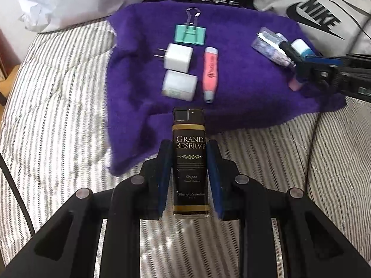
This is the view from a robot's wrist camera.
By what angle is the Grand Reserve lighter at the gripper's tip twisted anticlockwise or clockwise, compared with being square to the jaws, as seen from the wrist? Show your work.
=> Ends: upper (189, 109); lower (189, 215)
Axis, lower to upper (right, down, forward): x=0.00, y=-0.99, z=0.13
Fingers: x=0.01, y=-0.47, z=0.88
Result: 0°
